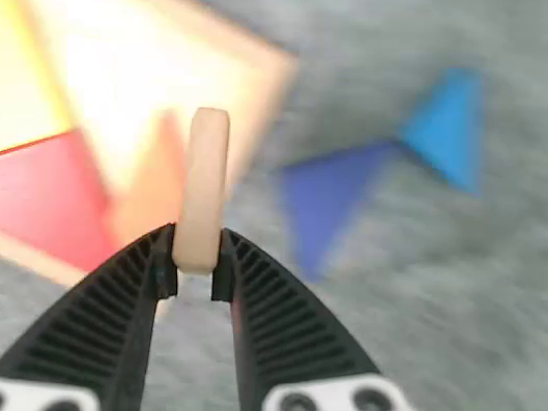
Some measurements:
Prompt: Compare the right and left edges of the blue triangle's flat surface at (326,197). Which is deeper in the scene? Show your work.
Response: Normal (right, down, forward): x=0.13, y=0.34, z=-0.93
Result: Right.

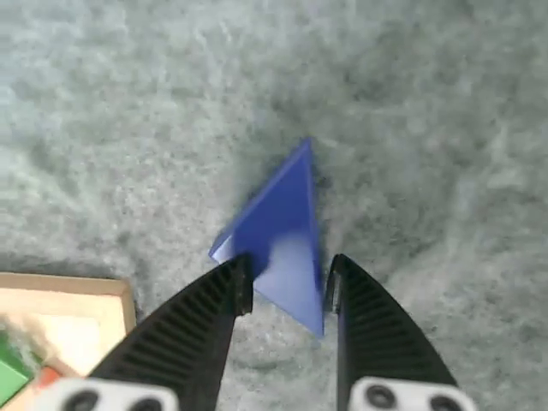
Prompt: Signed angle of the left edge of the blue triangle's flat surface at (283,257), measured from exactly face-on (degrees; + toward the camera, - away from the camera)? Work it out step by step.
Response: Normal (right, down, forward): x=-0.18, y=0.37, z=-0.91
Result: -11

